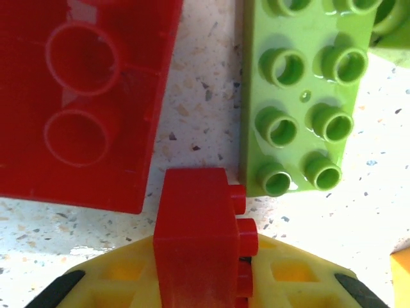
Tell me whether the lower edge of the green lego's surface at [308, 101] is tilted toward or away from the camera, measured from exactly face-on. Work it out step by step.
Normal (right, down, forward): x=0.11, y=0.42, z=-0.90
Result: Away

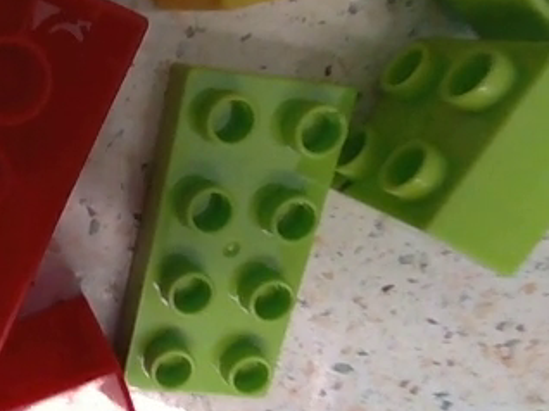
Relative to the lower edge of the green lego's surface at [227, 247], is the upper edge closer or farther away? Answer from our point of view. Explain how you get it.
Normal (right, down, forward): x=0.40, y=0.25, z=-0.88
Result: Closer

